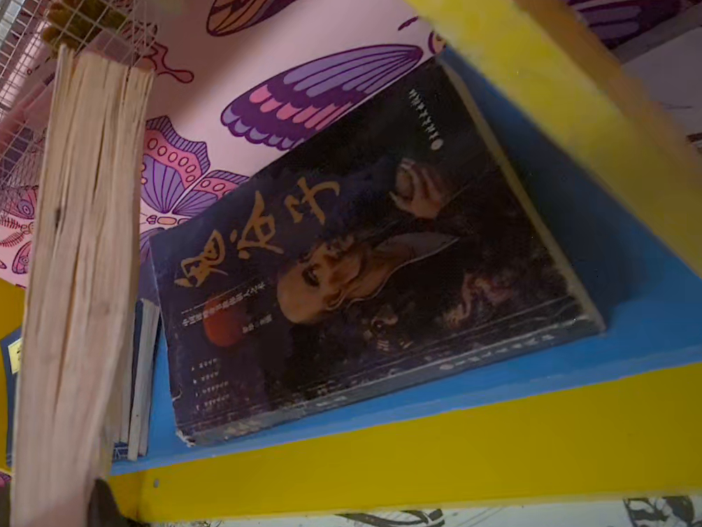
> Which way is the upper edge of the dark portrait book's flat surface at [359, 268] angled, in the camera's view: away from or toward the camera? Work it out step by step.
Normal (right, down, forward): (-0.54, -0.34, -0.77)
Result: Away
